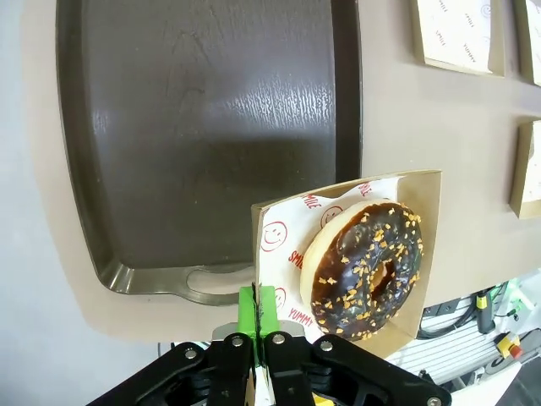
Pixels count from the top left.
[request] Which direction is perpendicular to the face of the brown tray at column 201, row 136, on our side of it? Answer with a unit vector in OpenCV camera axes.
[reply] (0.11, 0.34, -0.93)
